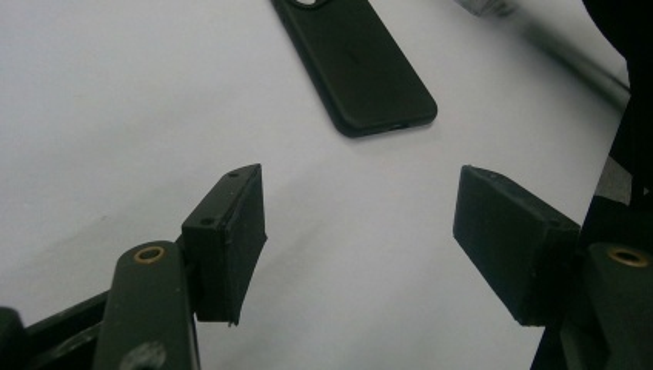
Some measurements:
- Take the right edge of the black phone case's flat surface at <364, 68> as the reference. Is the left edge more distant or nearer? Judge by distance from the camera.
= Nearer.
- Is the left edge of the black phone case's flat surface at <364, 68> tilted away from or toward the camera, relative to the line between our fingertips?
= Toward the camera.
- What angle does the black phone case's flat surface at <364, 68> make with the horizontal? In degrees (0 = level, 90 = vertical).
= 1°.
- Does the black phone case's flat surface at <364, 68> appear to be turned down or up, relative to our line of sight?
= Up.
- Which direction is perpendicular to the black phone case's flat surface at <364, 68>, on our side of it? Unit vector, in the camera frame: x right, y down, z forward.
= [0.29, -0.46, -0.84]
